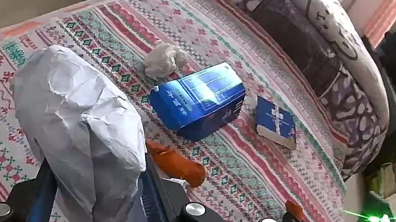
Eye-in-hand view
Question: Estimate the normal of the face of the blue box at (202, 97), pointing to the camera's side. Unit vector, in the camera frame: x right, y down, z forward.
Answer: [0.52, -0.52, -0.68]

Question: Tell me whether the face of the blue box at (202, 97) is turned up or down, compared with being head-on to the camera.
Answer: Up.

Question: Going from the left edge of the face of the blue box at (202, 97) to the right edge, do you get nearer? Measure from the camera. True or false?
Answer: False.

